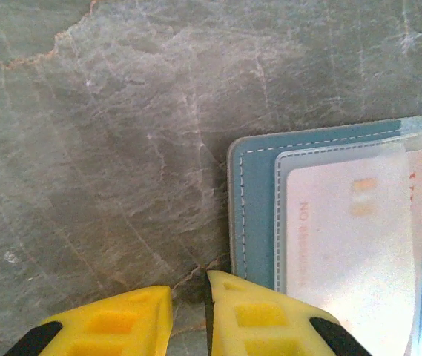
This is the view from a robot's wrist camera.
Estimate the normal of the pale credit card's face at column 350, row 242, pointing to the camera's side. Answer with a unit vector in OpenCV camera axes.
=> (0.30, 0.19, -0.93)
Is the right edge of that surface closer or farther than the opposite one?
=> Farther
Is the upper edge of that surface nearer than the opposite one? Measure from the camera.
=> Yes
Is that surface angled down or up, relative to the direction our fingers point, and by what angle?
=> 14° up
